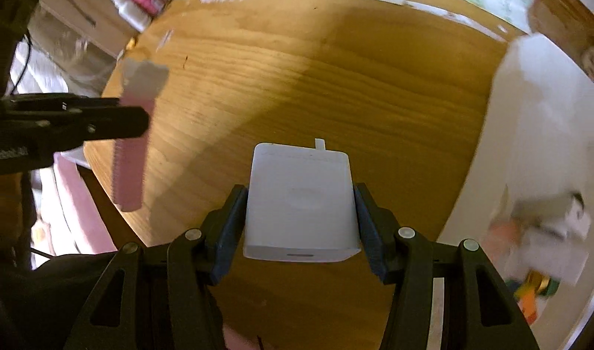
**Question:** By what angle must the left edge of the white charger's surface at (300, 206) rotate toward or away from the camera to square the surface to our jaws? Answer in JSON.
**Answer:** {"turn": "away", "degrees": 5}

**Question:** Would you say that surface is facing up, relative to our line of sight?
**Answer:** Yes

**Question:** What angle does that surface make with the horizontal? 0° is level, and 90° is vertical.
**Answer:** 28 deg

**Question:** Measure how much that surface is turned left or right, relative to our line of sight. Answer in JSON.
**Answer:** {"direction": "right", "degrees": 5}

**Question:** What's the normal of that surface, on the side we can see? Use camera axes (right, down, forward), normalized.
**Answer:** [0.07, -0.44, -0.90]

